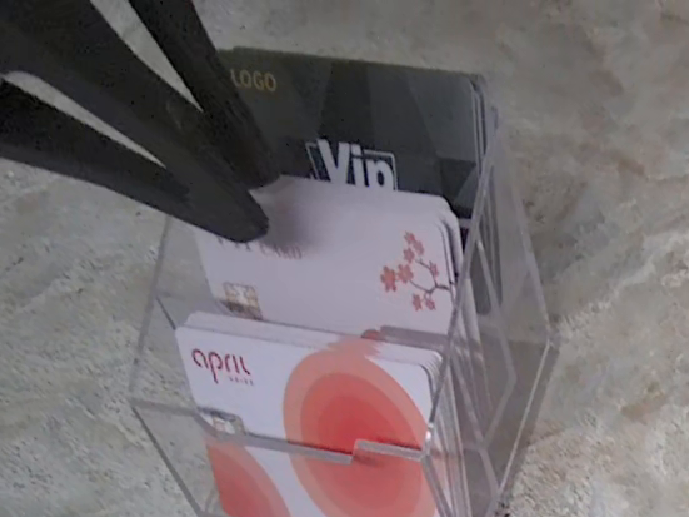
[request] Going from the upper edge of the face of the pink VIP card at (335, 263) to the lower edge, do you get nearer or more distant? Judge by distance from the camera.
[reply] Nearer
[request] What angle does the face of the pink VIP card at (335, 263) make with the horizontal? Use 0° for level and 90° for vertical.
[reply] 31°
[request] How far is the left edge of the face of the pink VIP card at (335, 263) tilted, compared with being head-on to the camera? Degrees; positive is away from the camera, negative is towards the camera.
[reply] 38
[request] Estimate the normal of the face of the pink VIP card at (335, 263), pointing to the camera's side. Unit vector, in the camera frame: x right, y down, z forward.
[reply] x=-0.60, y=-0.18, z=-0.78
